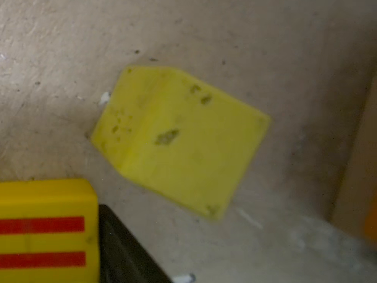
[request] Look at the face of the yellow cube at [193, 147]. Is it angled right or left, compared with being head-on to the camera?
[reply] right
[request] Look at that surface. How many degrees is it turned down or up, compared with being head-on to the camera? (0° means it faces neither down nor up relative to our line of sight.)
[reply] down by 17°
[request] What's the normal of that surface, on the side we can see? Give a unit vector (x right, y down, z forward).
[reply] (0.52, 0.23, -0.82)
